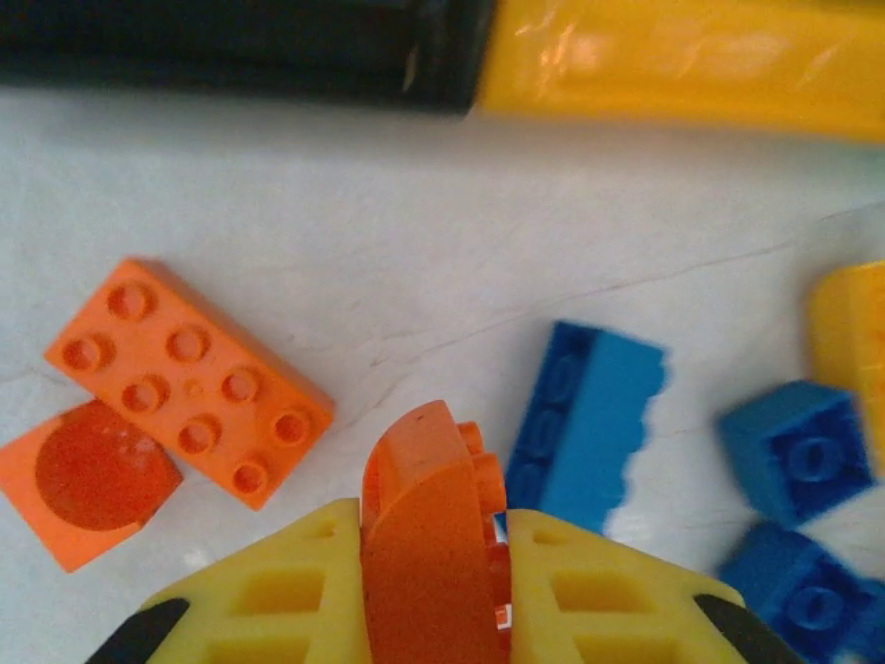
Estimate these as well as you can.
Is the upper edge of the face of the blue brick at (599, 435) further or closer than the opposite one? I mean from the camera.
Closer
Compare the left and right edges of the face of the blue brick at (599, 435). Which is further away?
The right edge
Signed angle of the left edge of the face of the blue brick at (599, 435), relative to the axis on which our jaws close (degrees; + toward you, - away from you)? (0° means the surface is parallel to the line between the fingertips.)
7
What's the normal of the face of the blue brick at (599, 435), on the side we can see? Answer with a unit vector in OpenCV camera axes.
(0.14, 0.11, -0.98)
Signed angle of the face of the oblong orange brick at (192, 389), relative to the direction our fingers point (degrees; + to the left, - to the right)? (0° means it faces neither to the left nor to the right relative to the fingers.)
-8
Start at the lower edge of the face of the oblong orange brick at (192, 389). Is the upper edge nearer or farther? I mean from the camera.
Nearer
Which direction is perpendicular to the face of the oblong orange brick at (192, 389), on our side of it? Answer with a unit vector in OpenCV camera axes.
(0.14, 0.09, -0.99)
